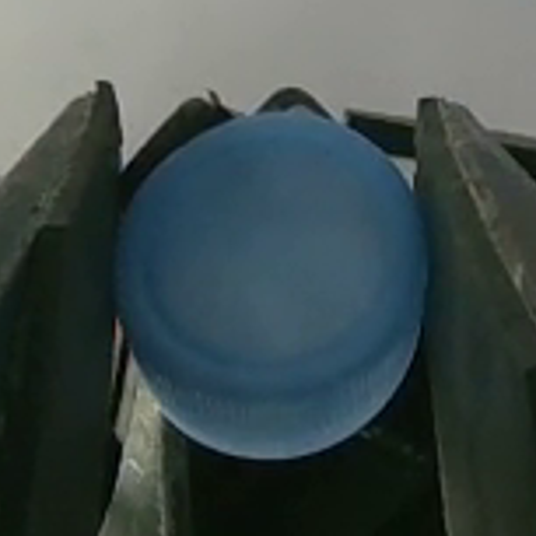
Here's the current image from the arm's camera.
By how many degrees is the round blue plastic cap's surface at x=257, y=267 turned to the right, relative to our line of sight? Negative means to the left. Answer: -5
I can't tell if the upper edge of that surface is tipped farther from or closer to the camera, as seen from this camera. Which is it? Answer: Farther.
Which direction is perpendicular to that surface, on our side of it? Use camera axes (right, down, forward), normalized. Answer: x=-0.08, y=-0.30, z=-0.95
